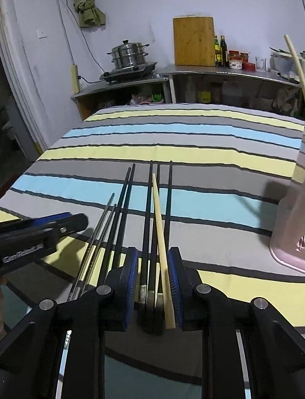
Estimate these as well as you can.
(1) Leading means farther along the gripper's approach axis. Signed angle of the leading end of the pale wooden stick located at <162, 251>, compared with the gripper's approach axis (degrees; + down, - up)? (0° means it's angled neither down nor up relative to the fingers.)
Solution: -32
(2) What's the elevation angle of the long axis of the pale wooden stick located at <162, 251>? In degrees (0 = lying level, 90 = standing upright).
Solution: 0 degrees
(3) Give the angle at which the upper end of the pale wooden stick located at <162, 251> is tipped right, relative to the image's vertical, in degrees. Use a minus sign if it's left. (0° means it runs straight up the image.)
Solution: -6
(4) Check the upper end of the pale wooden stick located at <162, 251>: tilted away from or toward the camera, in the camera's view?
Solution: away from the camera
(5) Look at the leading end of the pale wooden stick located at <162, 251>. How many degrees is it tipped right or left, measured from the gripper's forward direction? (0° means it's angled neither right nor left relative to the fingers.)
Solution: left by 4 degrees
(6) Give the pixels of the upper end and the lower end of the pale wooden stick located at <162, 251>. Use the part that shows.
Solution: <153, 173> and <170, 329>
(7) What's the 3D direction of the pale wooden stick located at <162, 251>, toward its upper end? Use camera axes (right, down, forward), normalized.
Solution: (-0.07, -0.71, 0.70)
